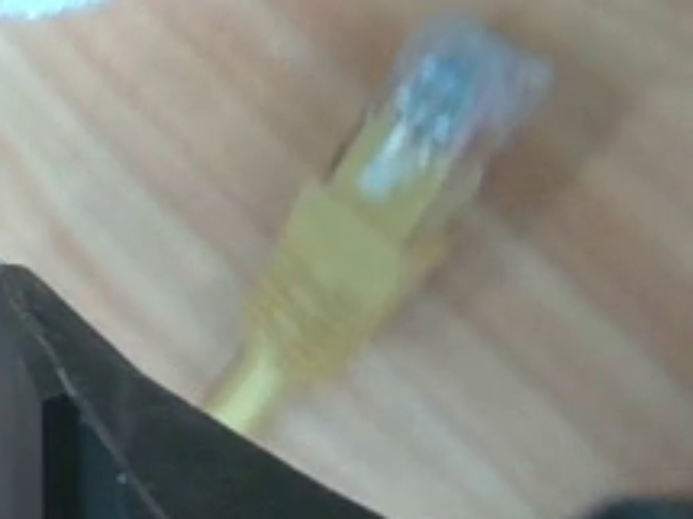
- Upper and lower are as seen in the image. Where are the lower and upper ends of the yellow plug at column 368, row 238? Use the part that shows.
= column 239, row 431 and column 502, row 36
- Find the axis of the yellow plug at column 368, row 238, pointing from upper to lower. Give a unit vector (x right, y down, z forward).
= x=-0.44, y=0.70, z=0.57
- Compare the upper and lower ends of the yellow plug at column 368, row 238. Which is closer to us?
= the upper end
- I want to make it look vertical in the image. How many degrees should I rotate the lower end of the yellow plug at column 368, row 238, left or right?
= turn it 34 degrees right
